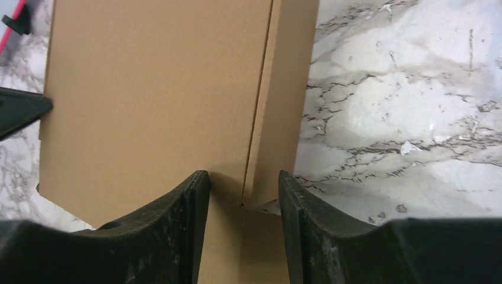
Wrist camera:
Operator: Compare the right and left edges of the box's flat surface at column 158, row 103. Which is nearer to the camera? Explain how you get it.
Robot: Normal (right, down, forward): [-0.50, -0.02, -0.86]
Result: Right.
